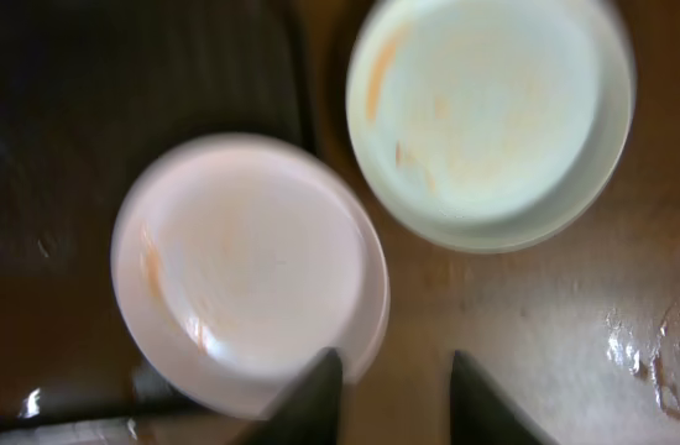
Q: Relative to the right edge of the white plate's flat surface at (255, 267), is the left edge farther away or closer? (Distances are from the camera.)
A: farther away
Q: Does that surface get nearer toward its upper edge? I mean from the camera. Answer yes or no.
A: yes
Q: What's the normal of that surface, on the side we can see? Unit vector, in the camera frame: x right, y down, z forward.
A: x=-0.08, y=0.14, z=-0.99
